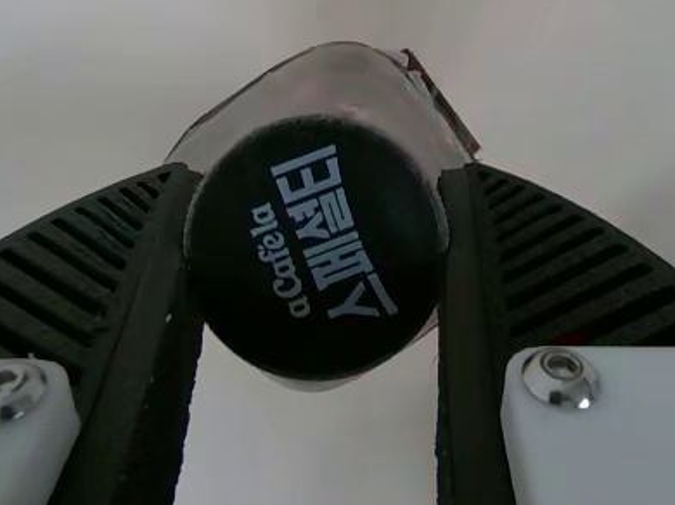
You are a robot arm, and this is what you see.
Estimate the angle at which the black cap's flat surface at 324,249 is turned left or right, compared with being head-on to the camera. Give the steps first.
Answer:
Normal (right, down, forward): [-0.04, 0.30, -0.95]
Result: left by 4°
